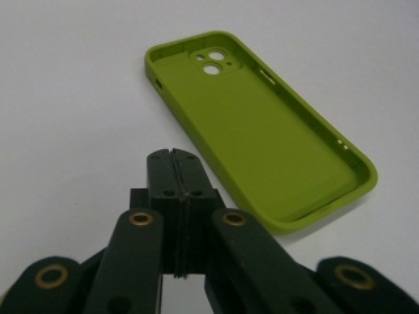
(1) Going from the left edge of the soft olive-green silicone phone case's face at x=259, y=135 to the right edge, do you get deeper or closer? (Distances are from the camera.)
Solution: Deeper.
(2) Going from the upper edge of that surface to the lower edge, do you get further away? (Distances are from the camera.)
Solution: Nope.
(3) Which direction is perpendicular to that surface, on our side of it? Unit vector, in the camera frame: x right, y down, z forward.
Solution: x=0.19, y=-0.55, z=-0.81
